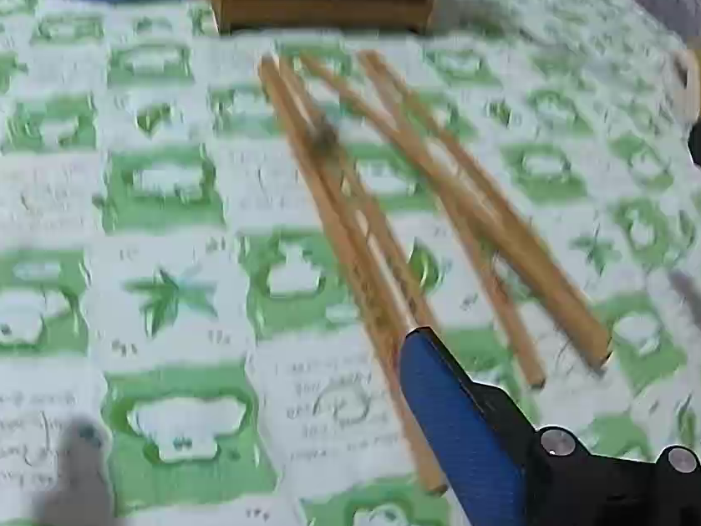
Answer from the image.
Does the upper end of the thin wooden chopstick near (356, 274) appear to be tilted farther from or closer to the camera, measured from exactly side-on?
Farther from the camera
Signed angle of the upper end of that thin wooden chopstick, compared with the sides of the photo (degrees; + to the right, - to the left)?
-22
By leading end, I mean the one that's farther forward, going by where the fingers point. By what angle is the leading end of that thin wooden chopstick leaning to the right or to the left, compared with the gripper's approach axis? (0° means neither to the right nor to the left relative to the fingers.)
To the left by 9°
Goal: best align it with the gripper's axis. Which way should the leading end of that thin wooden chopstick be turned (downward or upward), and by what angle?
Turn it downward by 30°
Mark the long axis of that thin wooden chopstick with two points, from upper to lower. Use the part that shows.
(261, 59) and (434, 494)
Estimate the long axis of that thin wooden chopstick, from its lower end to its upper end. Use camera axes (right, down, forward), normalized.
x=-0.33, y=-0.79, z=0.52
